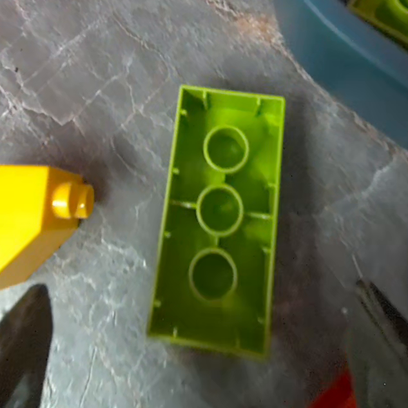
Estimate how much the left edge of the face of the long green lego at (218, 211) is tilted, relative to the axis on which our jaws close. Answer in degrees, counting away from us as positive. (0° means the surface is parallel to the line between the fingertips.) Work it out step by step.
Normal (right, down, forward): x=-0.01, y=-0.07, z=-1.00
Line between the fingertips: x=1.00, y=-0.01, z=0.03
Result: 2
